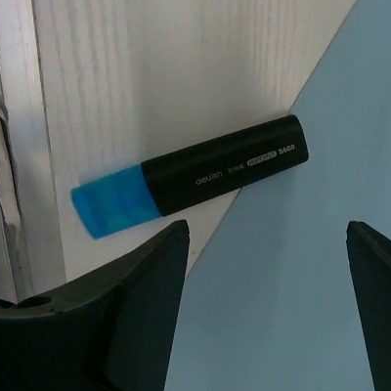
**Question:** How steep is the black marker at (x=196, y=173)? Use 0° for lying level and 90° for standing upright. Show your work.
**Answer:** Ends: right (x=303, y=133); left (x=79, y=217)
Axis, left to right (right, down, forward): [0.93, -0.36, -0.03]
Up: [0.05, 0.43, -0.90]
Result: 5°

